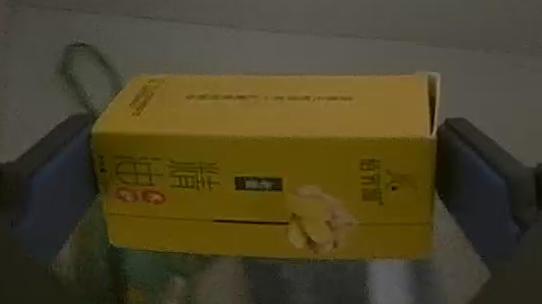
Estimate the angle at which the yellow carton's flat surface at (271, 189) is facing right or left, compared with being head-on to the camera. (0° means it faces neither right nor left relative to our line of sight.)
Left by 7°.

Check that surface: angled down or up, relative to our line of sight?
Down.

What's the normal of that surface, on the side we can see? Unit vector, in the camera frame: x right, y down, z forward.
[-0.11, 0.52, -0.85]

